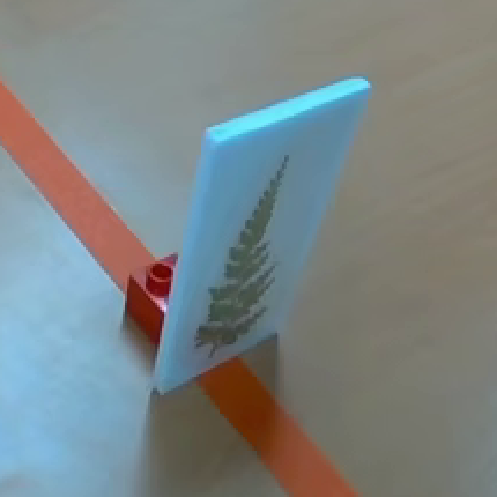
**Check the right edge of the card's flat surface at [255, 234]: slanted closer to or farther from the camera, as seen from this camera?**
Farther from the camera

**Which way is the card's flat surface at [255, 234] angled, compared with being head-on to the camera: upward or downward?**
Downward

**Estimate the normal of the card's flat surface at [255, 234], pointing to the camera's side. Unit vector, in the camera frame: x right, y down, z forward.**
(0.62, 0.65, -0.44)

